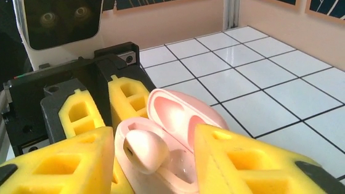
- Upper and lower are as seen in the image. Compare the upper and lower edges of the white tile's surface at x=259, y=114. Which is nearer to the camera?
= the lower edge
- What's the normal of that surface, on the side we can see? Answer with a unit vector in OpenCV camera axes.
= (-0.05, -0.79, -0.61)
